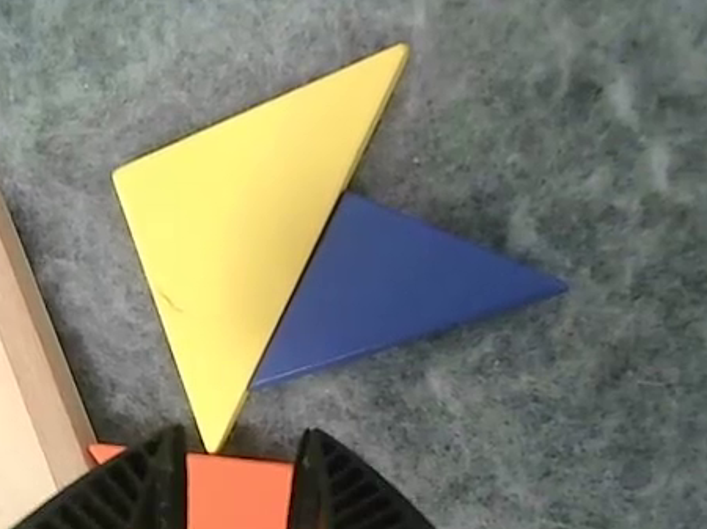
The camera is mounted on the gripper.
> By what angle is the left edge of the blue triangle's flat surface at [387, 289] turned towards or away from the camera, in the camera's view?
away by 4 degrees
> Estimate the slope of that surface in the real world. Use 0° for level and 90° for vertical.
2 degrees
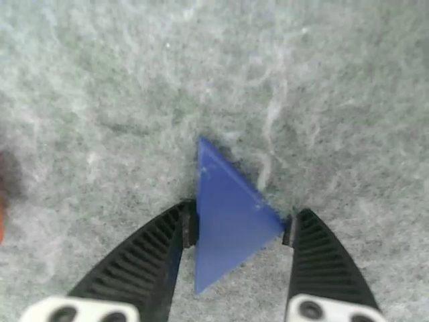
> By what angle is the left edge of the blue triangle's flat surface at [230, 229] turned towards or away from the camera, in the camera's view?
towards by 7 degrees
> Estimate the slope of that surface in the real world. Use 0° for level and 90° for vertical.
2 degrees
